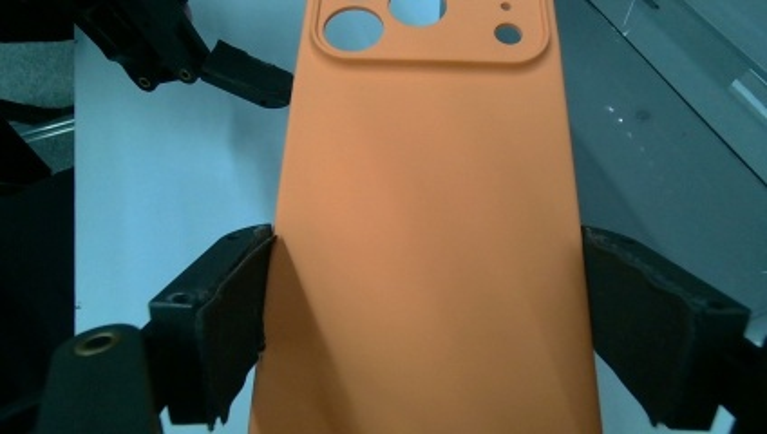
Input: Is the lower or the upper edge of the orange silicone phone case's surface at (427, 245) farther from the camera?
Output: upper
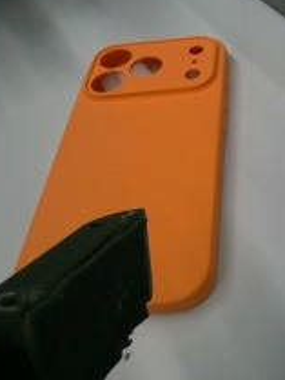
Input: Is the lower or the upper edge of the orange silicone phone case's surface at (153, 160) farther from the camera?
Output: upper
